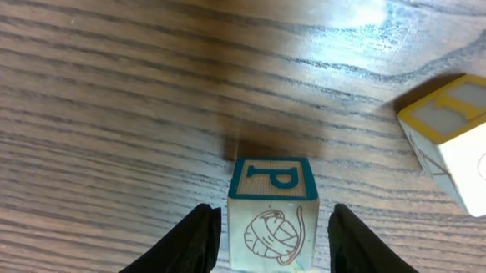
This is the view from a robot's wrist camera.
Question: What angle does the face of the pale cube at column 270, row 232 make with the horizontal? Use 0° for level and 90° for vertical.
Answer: 5°

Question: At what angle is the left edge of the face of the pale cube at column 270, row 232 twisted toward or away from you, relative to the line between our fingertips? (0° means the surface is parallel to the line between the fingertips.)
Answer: away from me by 3°

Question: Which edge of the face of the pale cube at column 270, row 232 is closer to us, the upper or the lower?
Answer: the upper edge

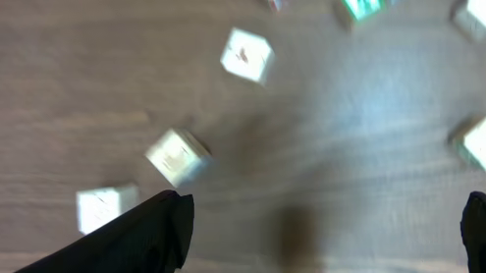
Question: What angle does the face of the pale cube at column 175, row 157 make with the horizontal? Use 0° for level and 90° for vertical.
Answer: 1°

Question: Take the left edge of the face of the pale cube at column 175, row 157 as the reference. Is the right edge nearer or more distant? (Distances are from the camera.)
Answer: nearer

